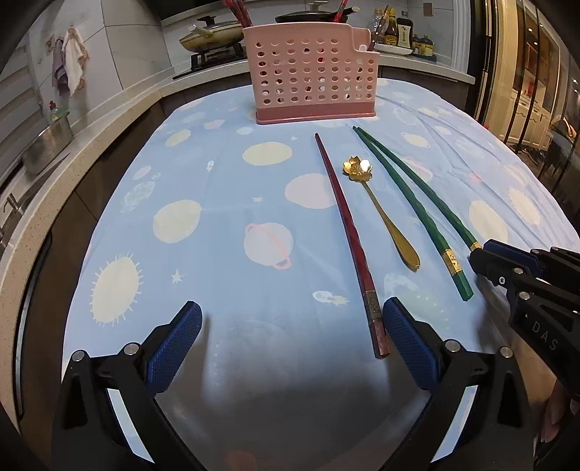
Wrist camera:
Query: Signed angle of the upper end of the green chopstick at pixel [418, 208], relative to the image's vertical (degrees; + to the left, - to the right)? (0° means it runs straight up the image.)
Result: 34
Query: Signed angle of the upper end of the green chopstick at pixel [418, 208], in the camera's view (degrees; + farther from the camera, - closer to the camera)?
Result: 40
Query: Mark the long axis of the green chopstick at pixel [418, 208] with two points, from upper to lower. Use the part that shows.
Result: [352, 126] and [469, 299]
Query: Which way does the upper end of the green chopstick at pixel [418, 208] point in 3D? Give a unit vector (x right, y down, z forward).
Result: (-0.15, -0.76, 0.63)
